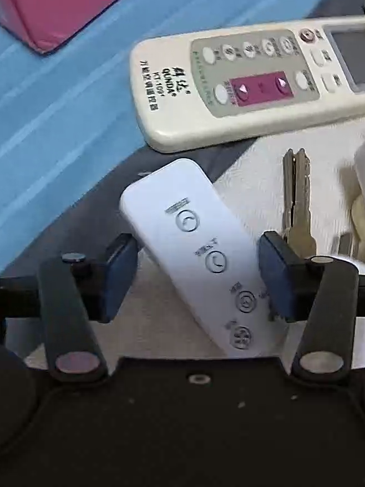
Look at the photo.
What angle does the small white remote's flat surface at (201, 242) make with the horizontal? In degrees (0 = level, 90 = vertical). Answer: 2 degrees
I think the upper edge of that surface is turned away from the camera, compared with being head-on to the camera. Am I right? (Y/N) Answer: Y
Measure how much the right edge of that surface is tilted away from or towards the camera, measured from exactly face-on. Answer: Away from the camera by 2 degrees
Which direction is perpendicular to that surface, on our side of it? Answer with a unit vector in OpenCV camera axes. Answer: x=0.00, y=-0.14, z=-0.99
